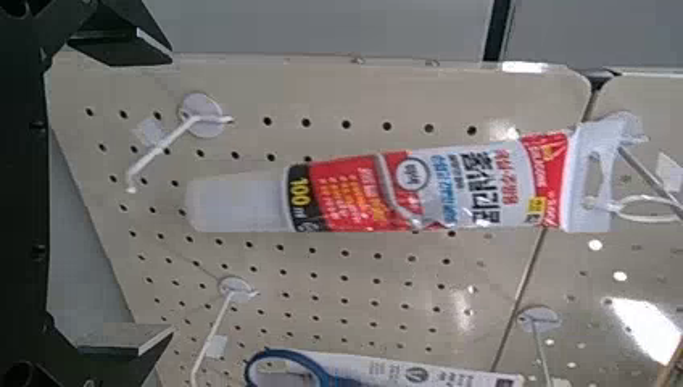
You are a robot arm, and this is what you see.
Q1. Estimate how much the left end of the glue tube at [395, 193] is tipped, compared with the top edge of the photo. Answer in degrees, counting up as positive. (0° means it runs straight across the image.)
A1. -4

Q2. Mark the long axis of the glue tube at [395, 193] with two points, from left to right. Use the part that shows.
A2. [186, 209] and [643, 174]

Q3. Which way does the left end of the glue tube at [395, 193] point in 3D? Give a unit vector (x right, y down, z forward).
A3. x=-0.99, y=0.08, z=0.13

